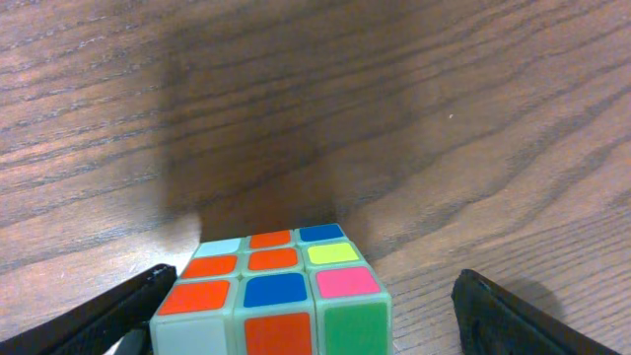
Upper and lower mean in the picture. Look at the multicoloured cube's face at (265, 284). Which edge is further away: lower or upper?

Upper

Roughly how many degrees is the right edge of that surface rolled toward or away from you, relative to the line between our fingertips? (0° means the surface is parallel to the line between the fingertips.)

Toward by 5 degrees

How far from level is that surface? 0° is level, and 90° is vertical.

89 degrees

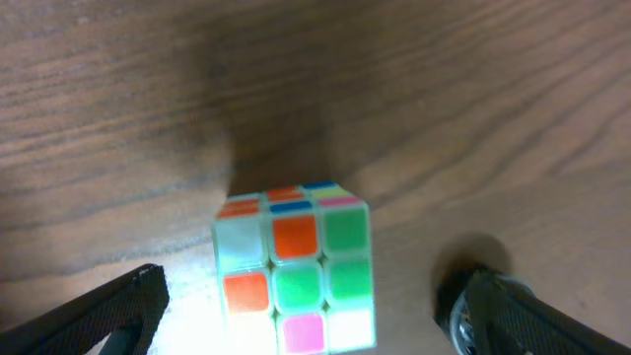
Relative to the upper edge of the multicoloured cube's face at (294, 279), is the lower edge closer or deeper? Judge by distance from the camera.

Deeper

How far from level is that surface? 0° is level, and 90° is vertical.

1 degree

